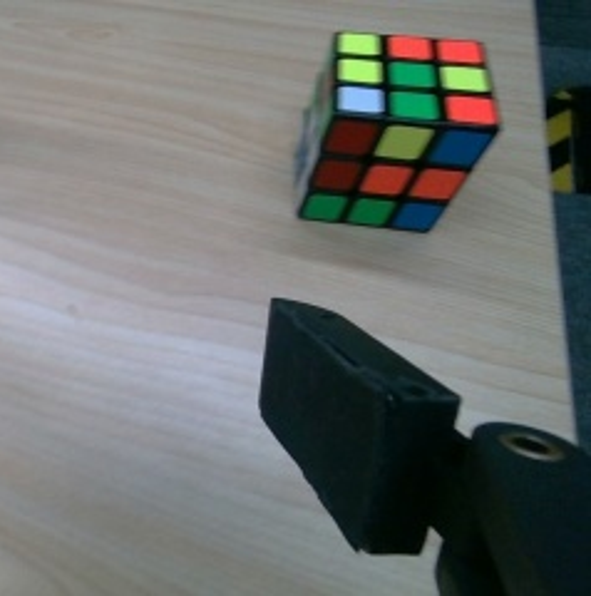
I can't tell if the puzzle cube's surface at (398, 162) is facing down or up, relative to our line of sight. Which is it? Down.
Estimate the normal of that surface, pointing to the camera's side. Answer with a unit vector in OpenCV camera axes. (0.01, 0.82, -0.58)
